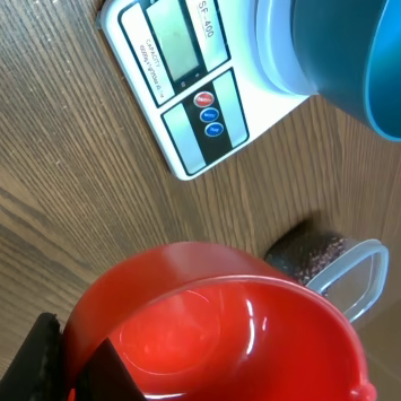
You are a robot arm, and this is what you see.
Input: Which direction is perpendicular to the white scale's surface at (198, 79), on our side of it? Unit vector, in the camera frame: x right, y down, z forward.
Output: x=0.52, y=0.59, z=-0.62
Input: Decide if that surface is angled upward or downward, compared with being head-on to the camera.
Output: down
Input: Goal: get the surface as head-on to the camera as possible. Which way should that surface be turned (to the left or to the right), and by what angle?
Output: turn it 35 deg left
